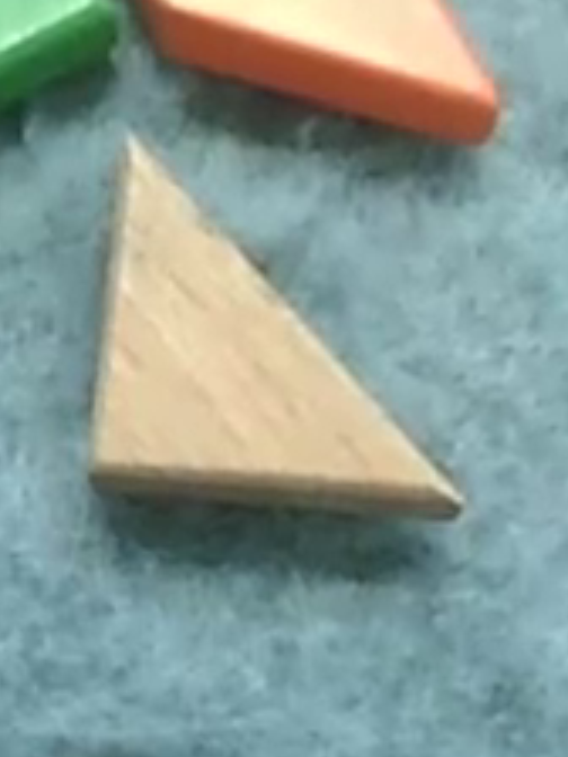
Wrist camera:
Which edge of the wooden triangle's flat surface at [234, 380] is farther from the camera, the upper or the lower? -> upper
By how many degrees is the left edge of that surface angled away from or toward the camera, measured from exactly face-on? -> 4 degrees toward
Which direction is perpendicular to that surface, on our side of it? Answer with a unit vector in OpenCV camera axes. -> [0.09, -0.36, -0.93]
